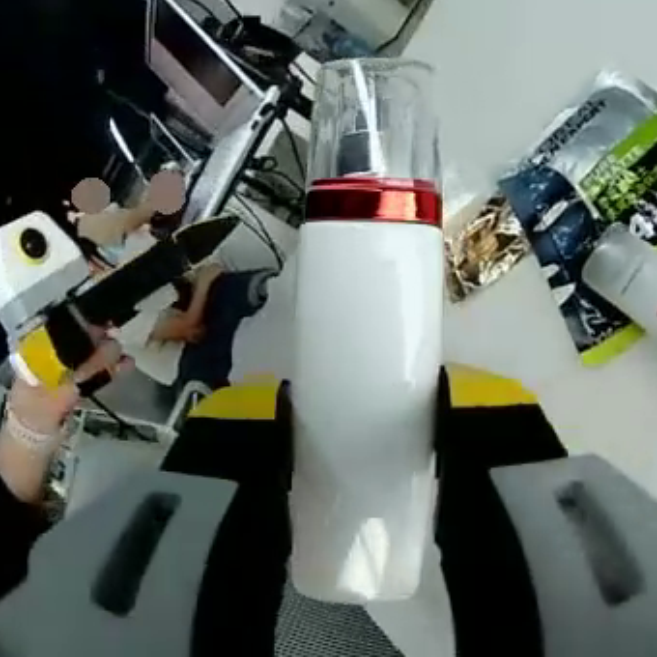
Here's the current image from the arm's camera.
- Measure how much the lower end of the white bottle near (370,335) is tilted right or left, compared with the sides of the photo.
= left by 4°
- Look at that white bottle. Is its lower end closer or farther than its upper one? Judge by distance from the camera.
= farther
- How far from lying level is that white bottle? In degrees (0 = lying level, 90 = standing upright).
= 21°
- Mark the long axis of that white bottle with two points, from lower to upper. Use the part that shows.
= (350,601) and (385,60)
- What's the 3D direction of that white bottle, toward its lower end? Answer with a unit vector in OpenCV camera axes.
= (-0.07, 0.99, 0.10)
